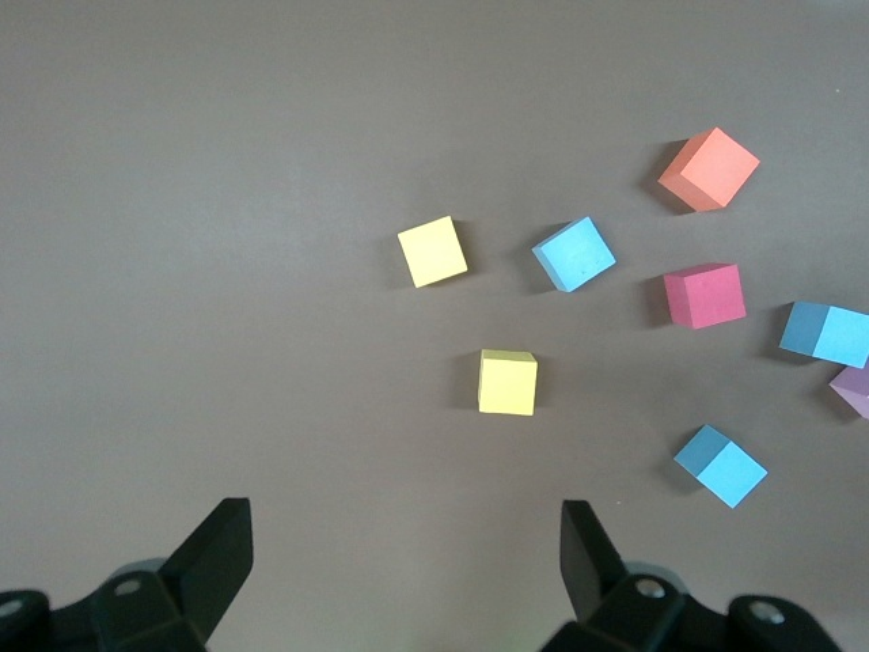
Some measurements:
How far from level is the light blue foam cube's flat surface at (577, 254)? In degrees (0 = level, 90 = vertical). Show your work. Normal (right, down, forward): x=0.00, y=0.12, z=-0.99
Up: x=-0.03, y=0.13, z=-0.99
Result: 2°
